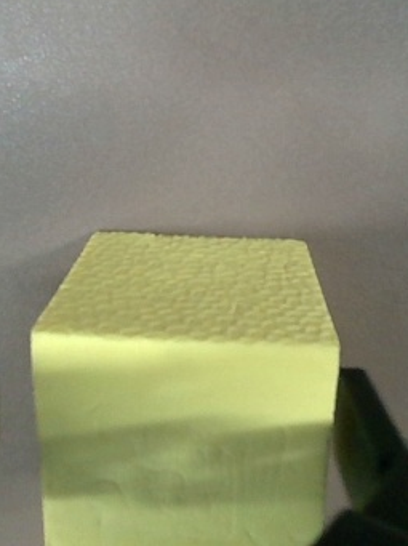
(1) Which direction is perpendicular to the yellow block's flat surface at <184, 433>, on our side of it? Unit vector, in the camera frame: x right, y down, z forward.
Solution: (-0.05, 0.35, -0.94)
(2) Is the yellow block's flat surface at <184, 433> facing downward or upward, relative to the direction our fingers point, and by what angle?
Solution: down by 6 degrees
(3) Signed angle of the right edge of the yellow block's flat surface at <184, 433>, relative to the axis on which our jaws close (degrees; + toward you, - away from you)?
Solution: 3
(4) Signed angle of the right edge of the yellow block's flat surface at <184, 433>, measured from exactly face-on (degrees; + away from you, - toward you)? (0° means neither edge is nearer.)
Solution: -5
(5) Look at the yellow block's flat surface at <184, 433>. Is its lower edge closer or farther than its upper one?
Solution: farther
